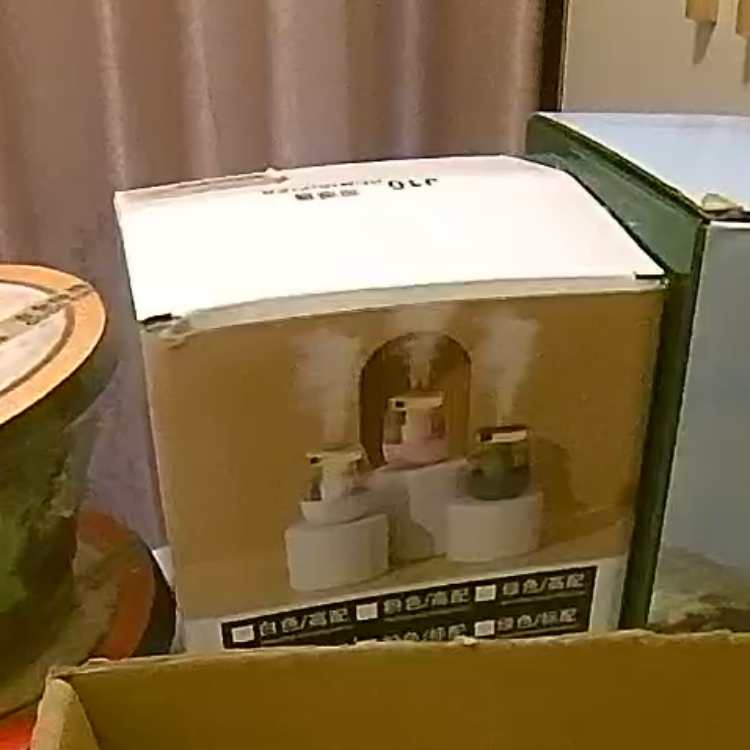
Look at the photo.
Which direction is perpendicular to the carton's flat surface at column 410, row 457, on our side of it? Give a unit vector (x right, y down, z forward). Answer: [0.22, 0.40, -0.89]
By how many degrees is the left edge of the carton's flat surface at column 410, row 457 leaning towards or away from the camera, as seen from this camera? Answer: Towards by 16°
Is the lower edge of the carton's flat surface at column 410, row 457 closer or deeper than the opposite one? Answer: Deeper
